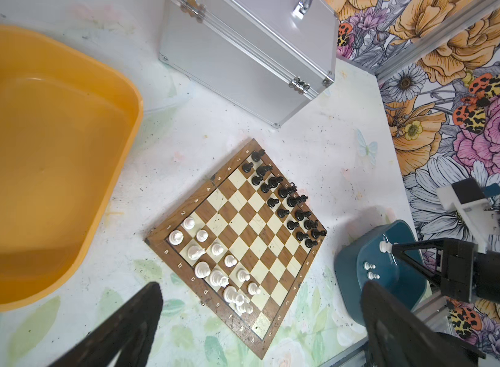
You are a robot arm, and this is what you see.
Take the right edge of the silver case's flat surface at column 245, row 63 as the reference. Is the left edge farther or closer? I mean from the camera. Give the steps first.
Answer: Normal (right, down, forward): [-0.22, 0.91, -0.36]
Result: Farther
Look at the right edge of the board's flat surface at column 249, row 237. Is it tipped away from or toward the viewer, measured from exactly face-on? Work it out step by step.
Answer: Normal (right, down, forward): [0.46, -0.23, -0.86]
Result: Away
